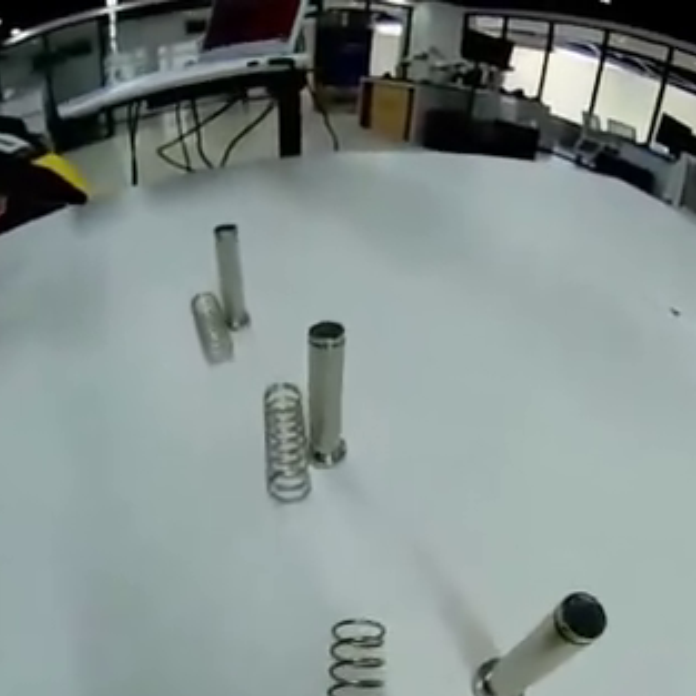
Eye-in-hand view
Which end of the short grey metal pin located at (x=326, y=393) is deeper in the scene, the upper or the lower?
Lower
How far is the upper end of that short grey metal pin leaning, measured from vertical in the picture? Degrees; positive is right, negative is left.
0
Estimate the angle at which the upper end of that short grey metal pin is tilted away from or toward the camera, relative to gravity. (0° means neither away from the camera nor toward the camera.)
0 deg
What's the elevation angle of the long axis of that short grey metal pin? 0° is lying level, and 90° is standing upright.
89 deg
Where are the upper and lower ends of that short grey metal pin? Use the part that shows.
(x=326, y=321) and (x=326, y=465)
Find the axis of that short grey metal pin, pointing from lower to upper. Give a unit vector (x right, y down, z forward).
x=0.03, y=-0.82, z=-0.57
